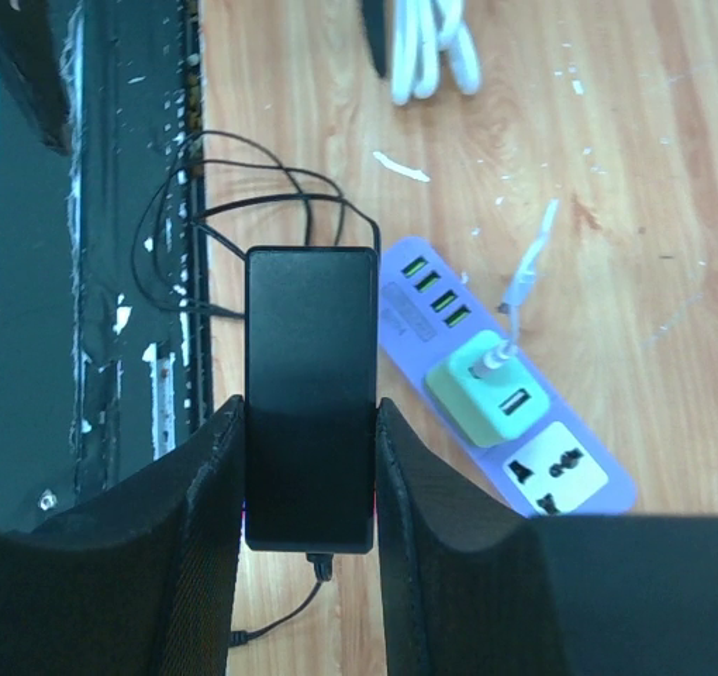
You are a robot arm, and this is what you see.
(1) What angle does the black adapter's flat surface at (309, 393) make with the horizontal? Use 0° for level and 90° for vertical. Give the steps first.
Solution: Normal (right, down, forward): (-0.01, 0.06, -1.00)
Up: (-0.06, -0.18, -0.98)
Result: 14°
